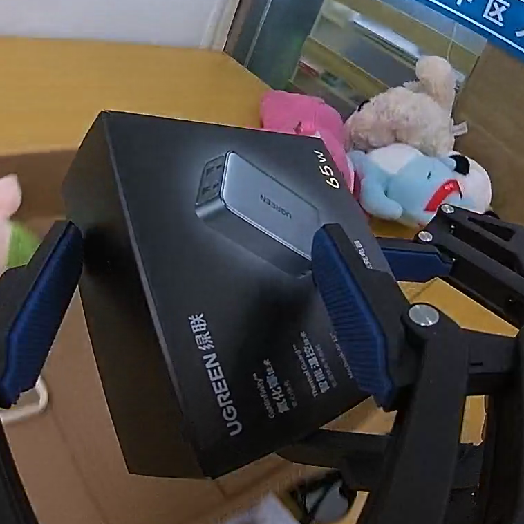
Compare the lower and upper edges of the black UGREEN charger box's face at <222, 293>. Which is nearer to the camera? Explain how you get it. Normal (right, down, forward): x=0.62, y=-0.28, z=-0.73
Result: lower
